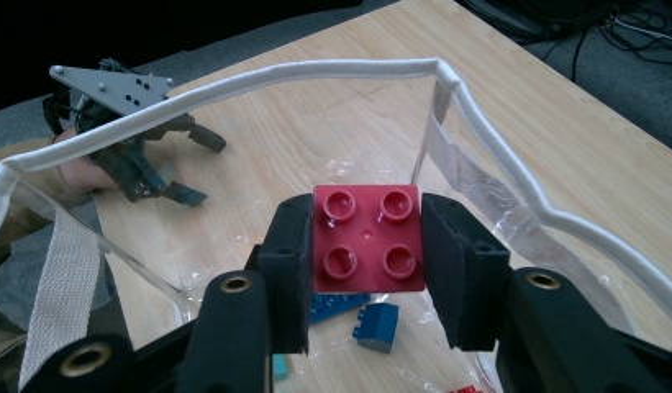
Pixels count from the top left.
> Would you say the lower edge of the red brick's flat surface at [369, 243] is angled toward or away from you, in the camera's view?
Toward me
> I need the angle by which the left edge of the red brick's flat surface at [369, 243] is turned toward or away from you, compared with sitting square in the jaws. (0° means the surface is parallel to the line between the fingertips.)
Away from me by 1 degree
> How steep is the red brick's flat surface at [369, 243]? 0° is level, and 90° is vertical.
16 degrees
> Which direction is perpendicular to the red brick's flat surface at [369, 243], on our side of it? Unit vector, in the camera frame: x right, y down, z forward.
x=0.00, y=-0.27, z=-0.96
